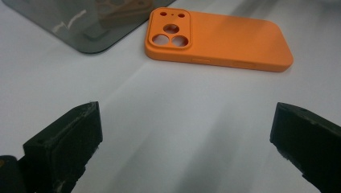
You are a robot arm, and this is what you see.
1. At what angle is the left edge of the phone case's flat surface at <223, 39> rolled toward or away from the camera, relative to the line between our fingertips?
6 degrees toward
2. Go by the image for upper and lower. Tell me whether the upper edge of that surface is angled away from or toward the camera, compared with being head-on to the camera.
away
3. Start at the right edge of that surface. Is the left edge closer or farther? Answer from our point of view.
closer
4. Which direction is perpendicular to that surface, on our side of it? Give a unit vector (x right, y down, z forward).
[0.10, -0.51, -0.86]
